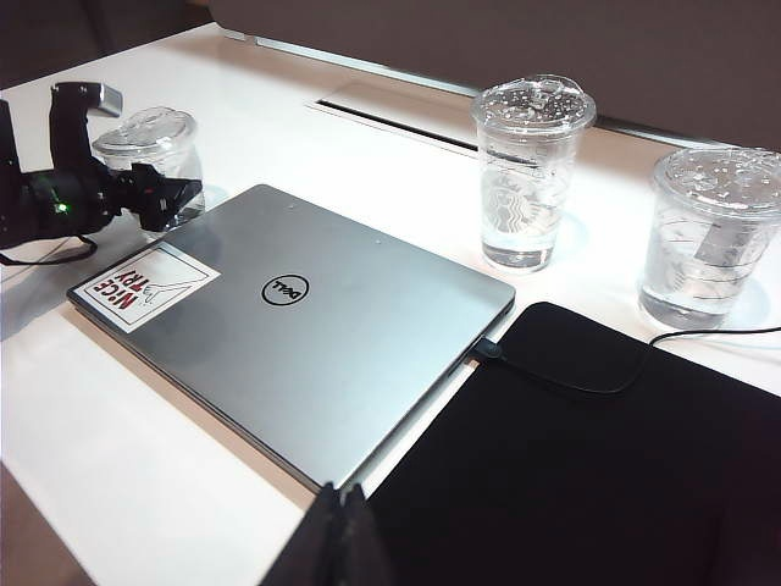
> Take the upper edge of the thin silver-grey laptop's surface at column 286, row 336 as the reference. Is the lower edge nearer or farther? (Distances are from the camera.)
Nearer.
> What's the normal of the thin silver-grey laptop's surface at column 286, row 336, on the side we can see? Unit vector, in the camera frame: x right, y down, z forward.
x=-0.06, y=-0.75, z=-0.66
